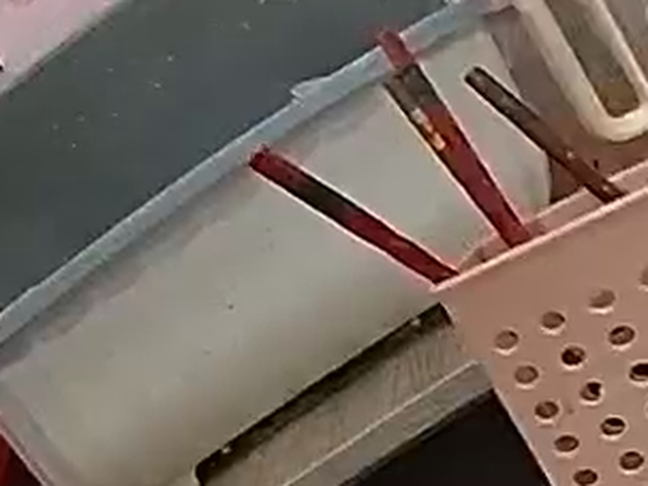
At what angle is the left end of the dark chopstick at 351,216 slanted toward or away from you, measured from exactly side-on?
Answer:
toward me by 7°
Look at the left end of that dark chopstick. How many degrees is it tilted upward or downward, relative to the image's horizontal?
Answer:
upward by 33°
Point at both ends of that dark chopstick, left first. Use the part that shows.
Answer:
252,152 and 449,280
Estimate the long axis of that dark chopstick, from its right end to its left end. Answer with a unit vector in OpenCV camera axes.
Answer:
x=-0.83, y=-0.55, z=-0.11
